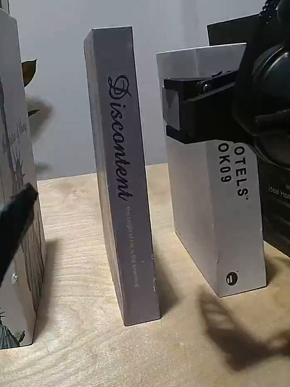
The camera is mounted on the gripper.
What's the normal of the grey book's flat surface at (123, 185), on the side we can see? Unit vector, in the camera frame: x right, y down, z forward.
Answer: (0.14, 0.31, -0.94)
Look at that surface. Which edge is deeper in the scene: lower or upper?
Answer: the lower edge
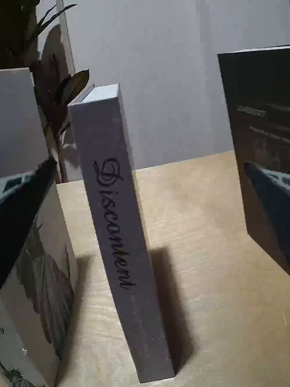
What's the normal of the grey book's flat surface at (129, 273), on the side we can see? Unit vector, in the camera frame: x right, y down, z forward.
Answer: (0.04, 0.44, -0.90)
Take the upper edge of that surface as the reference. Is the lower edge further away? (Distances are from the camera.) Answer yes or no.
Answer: yes
